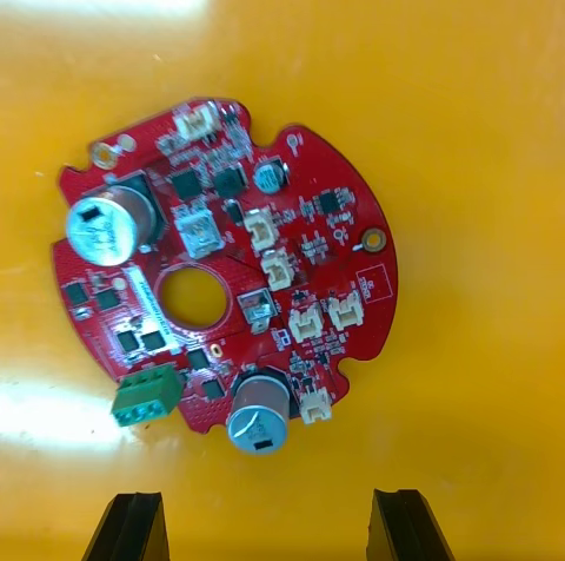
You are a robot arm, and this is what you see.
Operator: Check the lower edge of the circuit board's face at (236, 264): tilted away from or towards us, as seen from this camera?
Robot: Away
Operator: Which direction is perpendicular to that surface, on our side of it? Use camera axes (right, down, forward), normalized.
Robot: [-0.04, 0.36, -0.93]
